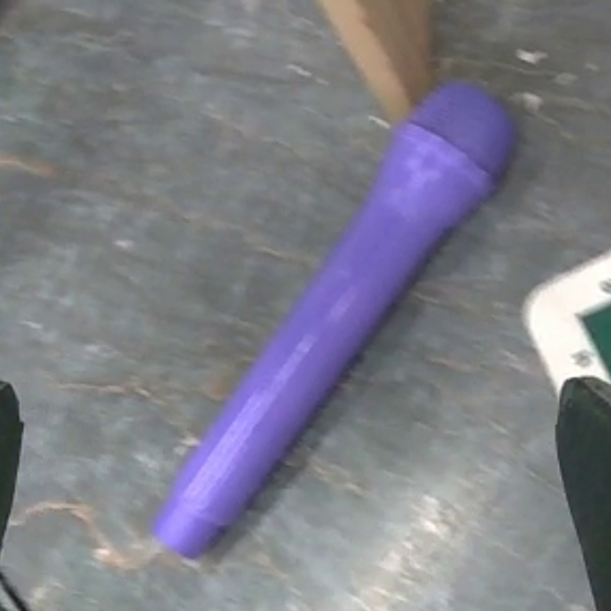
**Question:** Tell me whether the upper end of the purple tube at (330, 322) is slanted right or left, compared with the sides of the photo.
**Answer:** right

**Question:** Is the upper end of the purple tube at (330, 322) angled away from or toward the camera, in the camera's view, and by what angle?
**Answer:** 0 deg

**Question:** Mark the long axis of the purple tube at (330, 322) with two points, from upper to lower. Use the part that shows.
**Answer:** (489, 95) and (171, 549)

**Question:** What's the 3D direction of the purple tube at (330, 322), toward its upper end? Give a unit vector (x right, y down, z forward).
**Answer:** [0.57, -0.82, 0.00]

